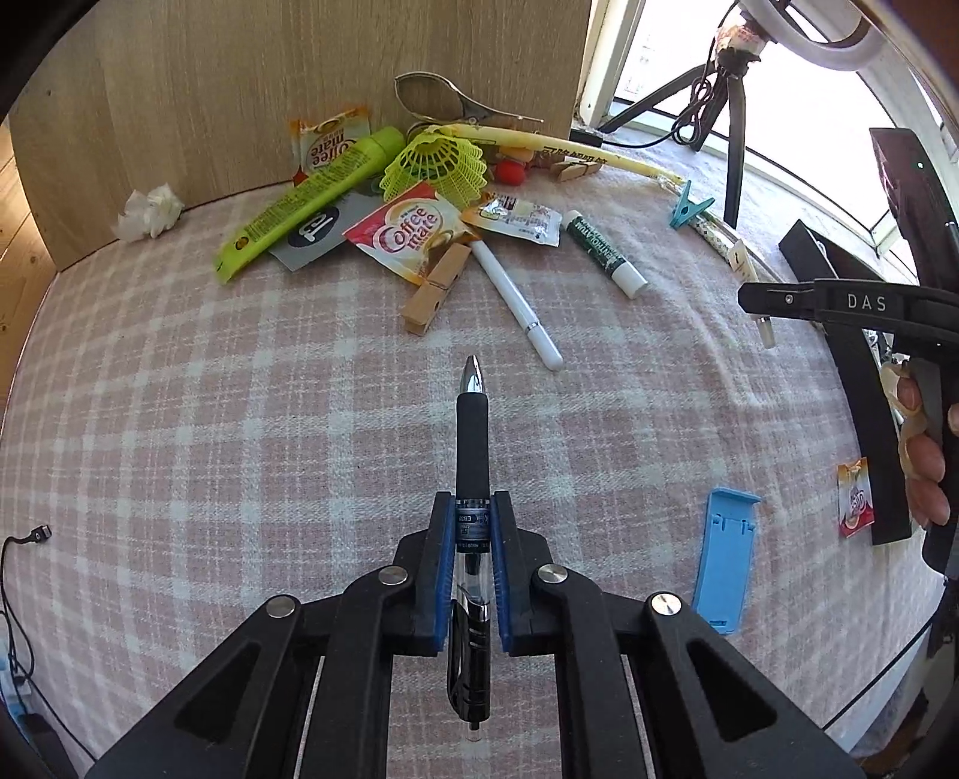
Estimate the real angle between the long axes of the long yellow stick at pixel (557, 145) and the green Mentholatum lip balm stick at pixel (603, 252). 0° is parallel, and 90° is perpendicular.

75°.

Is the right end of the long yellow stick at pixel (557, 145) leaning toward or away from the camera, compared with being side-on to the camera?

Away.

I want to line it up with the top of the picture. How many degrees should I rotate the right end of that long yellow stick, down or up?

Turn it 12° up.

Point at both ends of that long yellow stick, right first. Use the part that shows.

(683, 183) and (426, 129)

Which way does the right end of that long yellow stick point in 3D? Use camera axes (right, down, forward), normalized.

(0.91, -0.17, 0.37)

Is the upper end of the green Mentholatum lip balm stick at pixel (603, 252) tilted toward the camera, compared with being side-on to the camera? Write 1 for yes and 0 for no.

0

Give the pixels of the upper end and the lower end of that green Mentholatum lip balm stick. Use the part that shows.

(564, 215) and (640, 292)

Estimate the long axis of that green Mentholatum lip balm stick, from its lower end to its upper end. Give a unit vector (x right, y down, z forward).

(-0.54, -0.79, 0.30)

